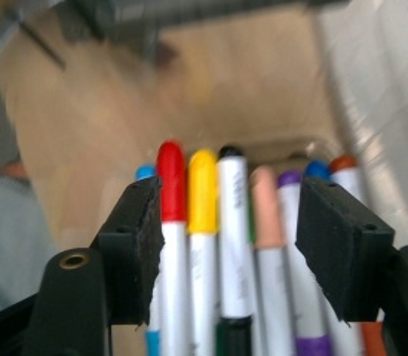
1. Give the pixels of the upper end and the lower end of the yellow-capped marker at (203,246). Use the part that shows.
(202,150) and (203,355)
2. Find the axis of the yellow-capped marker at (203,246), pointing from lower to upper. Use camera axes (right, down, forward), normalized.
x=-0.01, y=-0.97, z=0.23
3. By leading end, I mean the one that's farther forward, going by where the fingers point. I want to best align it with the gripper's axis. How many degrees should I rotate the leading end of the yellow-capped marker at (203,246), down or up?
turn it 59° down
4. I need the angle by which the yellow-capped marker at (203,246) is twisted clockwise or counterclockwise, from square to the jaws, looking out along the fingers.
1° counterclockwise
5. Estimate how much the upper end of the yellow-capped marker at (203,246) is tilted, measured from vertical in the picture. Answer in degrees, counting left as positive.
0
